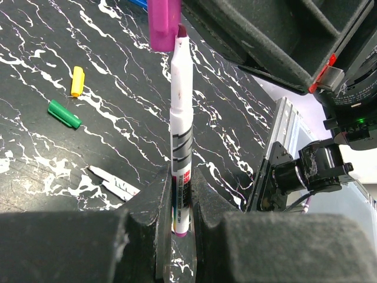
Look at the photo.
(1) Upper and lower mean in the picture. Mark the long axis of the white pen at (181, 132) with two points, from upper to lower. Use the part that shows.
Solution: (182, 24) and (181, 236)
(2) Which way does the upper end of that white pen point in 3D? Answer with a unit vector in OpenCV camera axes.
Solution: x=0.02, y=-0.81, z=-0.58
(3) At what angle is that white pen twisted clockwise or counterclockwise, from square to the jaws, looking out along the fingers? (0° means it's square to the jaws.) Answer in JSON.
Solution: {"direction": "clockwise", "degrees": 1}
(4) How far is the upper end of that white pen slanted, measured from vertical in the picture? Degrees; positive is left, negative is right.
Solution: 0
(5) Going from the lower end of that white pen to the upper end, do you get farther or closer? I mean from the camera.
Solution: Closer.
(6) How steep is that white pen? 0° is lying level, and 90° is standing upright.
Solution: 47°.
